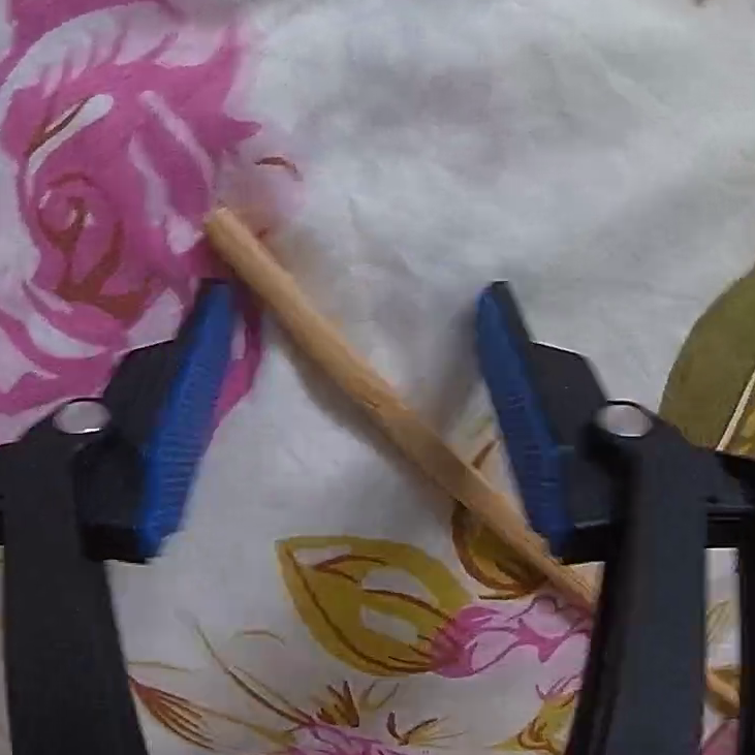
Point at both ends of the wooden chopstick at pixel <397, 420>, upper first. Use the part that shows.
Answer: <209, 214> and <599, 606>
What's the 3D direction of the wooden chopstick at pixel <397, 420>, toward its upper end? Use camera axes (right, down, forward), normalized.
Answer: (-0.65, -0.70, -0.28)
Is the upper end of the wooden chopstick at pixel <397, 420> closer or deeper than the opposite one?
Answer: closer
